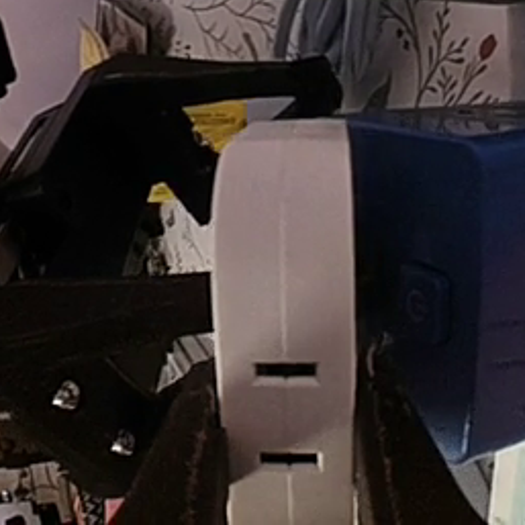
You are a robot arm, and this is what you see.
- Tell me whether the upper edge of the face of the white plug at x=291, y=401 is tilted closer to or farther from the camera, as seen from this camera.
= Closer
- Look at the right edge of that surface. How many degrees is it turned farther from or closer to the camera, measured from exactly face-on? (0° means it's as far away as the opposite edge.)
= Closer by 2 degrees
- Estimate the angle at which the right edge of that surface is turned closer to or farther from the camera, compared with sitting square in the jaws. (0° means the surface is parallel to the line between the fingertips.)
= Closer by 2 degrees
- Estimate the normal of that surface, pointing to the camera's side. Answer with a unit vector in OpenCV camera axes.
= (-0.07, 0.24, -0.97)
